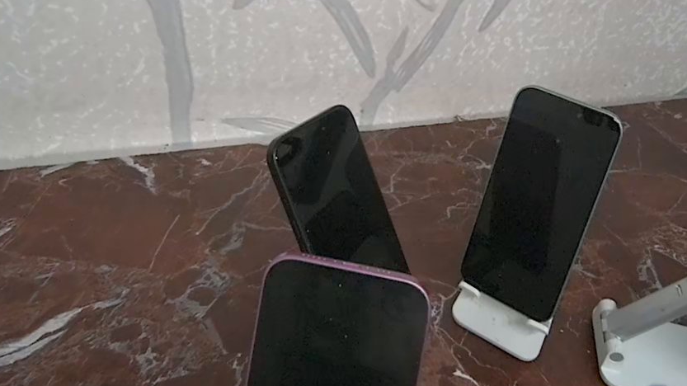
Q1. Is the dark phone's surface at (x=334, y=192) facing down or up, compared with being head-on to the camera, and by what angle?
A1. 4 degrees up

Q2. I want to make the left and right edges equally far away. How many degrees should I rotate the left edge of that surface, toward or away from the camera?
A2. Turn it 43 degrees away from the camera

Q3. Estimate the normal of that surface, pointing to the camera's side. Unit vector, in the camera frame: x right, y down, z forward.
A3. (0.69, -0.06, -0.72)

